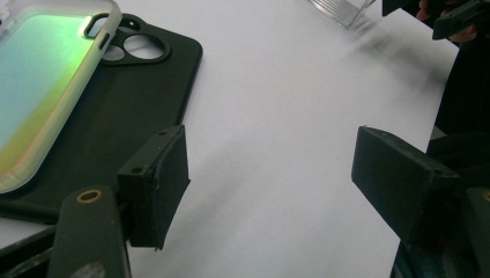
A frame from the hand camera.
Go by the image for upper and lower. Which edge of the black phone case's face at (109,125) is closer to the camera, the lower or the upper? The lower edge
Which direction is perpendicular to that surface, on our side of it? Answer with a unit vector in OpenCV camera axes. [0.32, -0.55, -0.77]
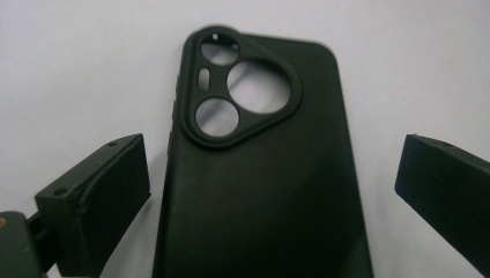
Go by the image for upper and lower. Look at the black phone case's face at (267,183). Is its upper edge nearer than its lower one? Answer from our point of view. No
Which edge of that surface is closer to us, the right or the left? The left edge
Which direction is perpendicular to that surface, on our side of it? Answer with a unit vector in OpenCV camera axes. [0.14, -0.38, -0.91]
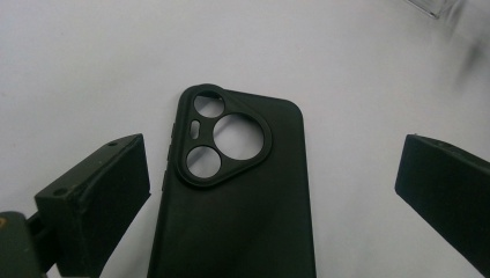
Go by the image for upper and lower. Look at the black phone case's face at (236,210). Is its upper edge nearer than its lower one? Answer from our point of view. No
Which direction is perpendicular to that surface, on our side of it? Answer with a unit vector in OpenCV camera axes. [0.23, -0.43, -0.87]
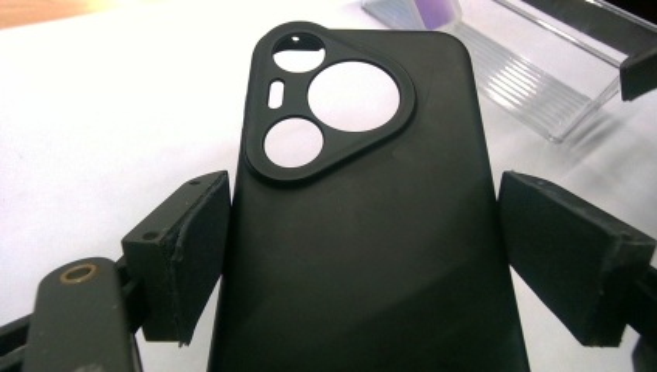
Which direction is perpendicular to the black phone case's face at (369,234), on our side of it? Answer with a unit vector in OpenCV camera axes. [0.00, -0.42, -0.91]
